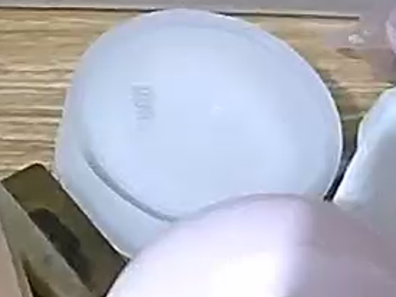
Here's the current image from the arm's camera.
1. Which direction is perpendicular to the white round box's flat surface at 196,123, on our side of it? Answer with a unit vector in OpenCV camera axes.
(0.20, -0.58, -0.79)
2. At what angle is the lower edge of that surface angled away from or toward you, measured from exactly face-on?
38° toward.
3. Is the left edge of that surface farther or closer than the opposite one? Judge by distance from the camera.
Closer.
